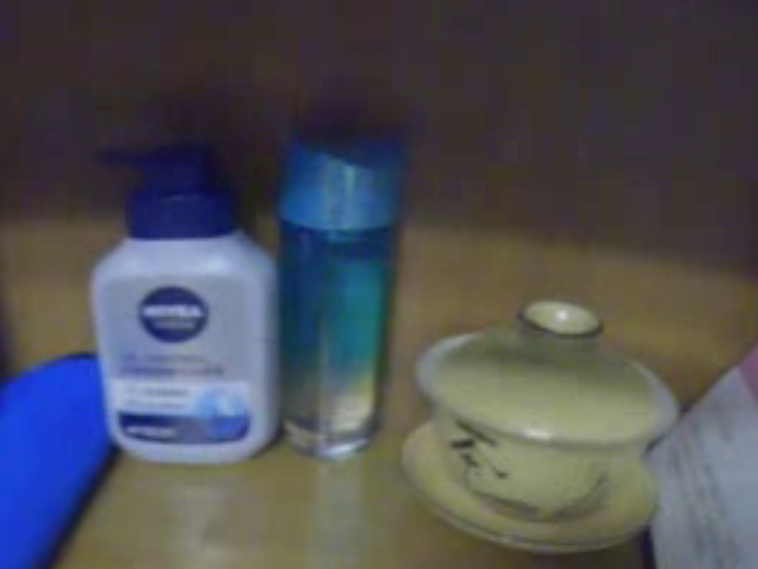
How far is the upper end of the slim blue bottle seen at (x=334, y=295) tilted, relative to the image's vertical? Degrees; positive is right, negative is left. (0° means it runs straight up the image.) 2
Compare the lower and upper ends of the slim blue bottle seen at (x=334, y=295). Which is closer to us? the upper end
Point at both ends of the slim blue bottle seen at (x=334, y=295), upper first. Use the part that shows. (x=341, y=137) and (x=329, y=457)
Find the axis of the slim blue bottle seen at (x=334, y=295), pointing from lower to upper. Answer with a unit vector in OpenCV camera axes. x=0.05, y=-0.89, z=-0.45
